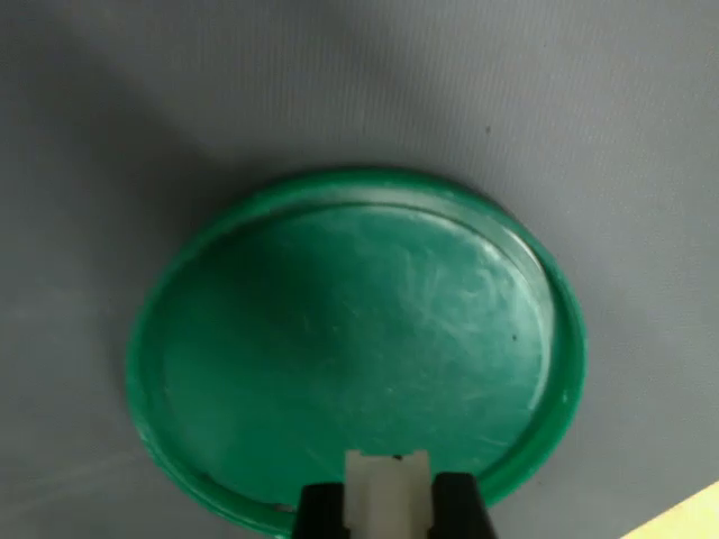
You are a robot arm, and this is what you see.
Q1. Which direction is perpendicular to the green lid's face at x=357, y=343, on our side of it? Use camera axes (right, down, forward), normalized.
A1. x=0.08, y=0.47, z=-0.88

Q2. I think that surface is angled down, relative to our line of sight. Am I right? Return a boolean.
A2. true

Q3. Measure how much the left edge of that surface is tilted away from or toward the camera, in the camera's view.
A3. 6° toward

